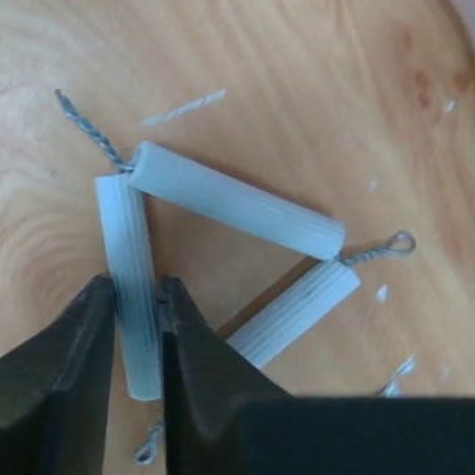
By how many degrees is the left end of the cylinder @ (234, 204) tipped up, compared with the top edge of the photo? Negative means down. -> 22
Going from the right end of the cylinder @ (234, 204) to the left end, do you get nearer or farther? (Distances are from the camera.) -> Nearer.
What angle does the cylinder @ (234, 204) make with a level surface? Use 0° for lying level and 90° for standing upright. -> 2 degrees.
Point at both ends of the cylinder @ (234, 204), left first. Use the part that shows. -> (130, 162) and (341, 247)
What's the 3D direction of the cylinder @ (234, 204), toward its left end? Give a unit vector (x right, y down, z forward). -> (-0.89, -0.35, -0.30)
